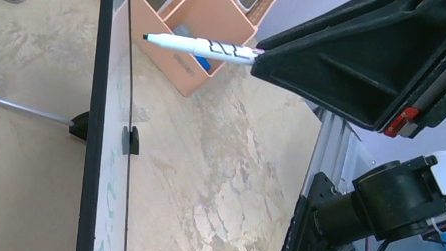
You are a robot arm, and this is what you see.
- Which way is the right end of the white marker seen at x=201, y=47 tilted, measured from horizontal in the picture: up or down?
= down
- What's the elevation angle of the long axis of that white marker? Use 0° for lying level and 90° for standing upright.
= 31°
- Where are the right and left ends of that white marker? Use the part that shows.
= x=261, y=59 and x=143, y=36
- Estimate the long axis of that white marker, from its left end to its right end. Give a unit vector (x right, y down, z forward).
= x=0.97, y=0.22, z=0.12
